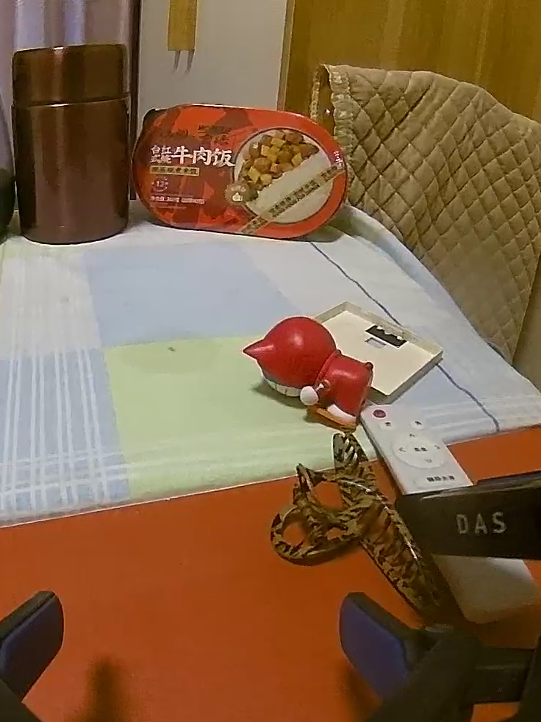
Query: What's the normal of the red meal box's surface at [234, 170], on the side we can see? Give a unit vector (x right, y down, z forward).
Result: (-0.03, 0.28, -0.96)
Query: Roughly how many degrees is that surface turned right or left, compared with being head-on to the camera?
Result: 5° left
